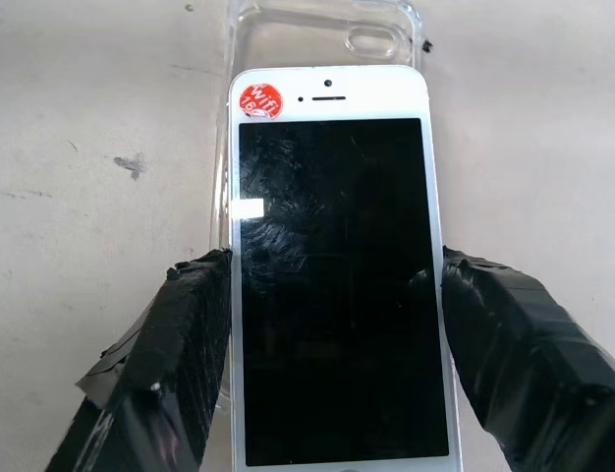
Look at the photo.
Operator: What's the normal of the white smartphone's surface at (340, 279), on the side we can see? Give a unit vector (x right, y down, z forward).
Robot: (0.04, -0.16, -0.99)
